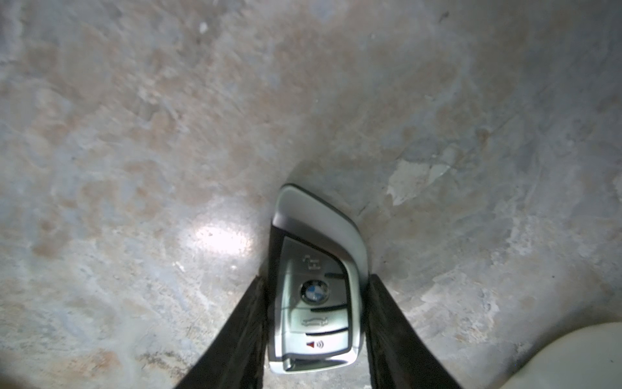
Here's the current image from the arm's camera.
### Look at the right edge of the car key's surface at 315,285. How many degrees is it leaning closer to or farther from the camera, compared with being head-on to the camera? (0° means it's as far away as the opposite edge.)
6° farther

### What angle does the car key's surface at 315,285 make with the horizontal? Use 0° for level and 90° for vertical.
11°

